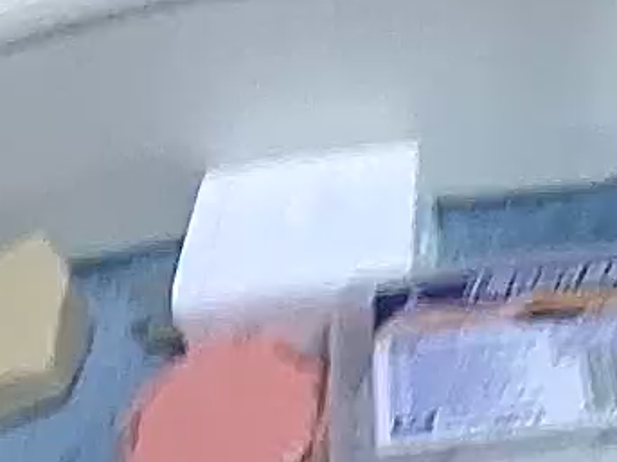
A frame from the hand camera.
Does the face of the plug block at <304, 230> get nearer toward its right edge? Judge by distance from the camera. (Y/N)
Y
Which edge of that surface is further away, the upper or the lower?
upper
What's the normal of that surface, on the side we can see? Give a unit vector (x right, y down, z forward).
[-0.23, -0.76, -0.60]
